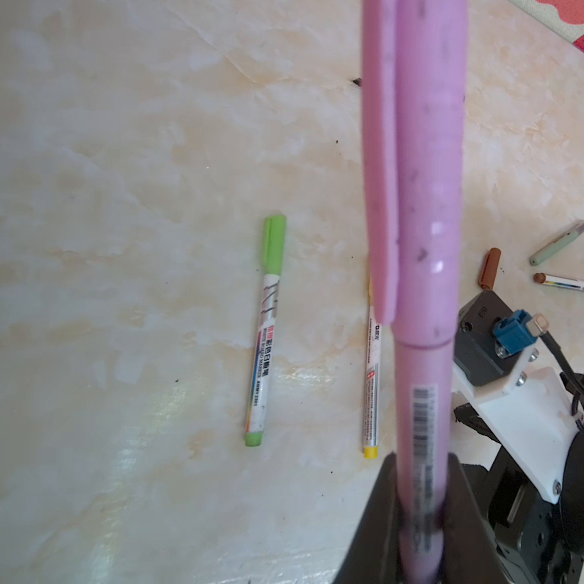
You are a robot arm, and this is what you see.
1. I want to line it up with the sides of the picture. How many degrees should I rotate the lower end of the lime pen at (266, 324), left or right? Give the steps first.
Ends: lower (254, 446); upper (277, 214)
Result: turn it right by 6°
